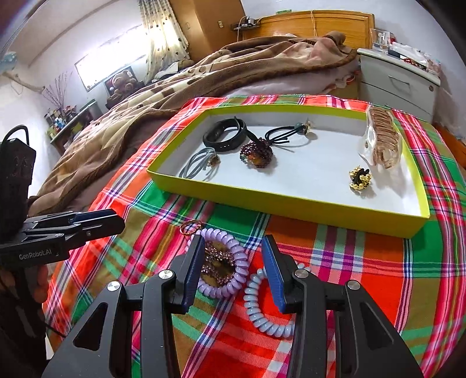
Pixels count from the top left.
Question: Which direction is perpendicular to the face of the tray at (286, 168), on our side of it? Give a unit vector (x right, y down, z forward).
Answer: x=-0.25, y=-0.64, z=-0.73

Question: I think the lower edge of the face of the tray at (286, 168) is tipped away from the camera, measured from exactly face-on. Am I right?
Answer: No.

